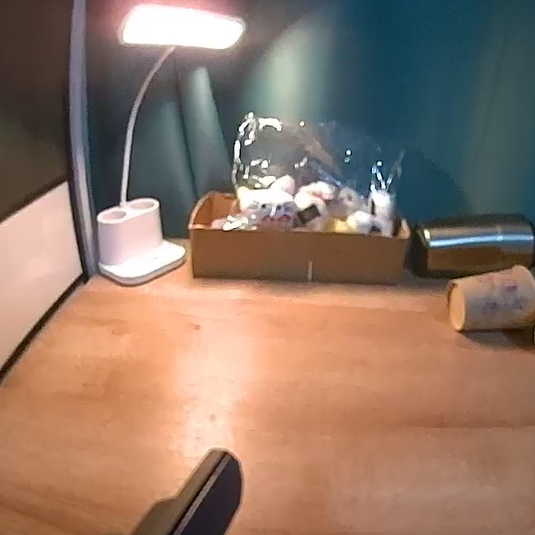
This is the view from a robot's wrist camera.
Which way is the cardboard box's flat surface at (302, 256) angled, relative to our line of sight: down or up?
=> Down.
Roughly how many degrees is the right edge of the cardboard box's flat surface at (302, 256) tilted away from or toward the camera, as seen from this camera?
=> 1 deg toward the camera.
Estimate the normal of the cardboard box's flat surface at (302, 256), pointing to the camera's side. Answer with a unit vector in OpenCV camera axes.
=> [-0.08, 0.49, -0.87]
